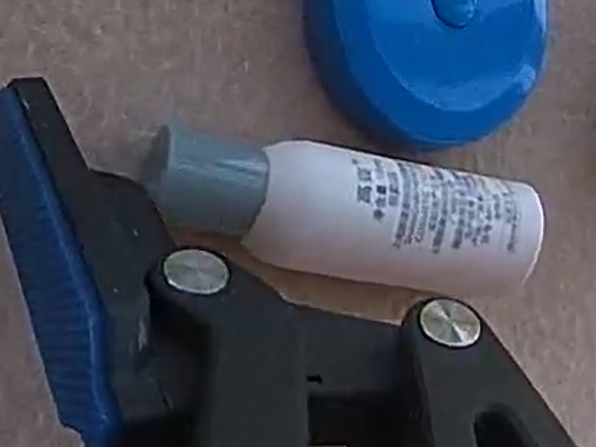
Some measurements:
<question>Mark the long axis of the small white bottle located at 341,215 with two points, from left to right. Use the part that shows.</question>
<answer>143,162 and 537,258</answer>
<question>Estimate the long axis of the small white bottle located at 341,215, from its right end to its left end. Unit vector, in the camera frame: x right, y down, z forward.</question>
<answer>x=-0.91, y=-0.26, z=-0.34</answer>
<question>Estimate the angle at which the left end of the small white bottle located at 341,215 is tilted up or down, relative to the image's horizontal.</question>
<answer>14° up.</answer>
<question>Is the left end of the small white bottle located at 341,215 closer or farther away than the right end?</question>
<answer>Closer.</answer>
